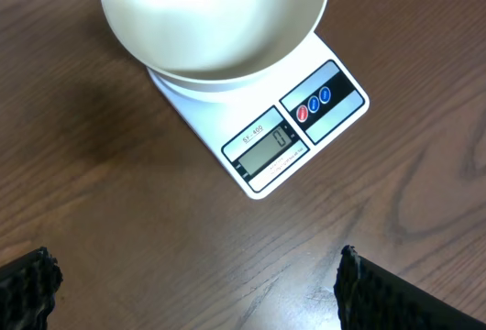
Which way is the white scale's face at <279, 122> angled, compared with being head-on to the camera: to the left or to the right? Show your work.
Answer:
Normal (right, down, forward): (0.16, -0.06, -0.99)
Result: Right
